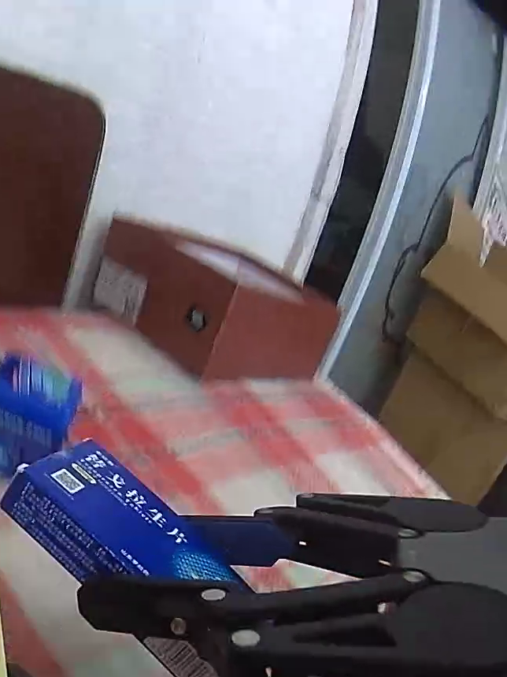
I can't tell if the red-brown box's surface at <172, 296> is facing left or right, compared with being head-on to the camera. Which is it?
left
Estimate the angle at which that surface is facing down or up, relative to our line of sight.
3 degrees up
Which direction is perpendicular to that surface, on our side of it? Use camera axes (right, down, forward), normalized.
[-0.49, -0.02, -0.87]
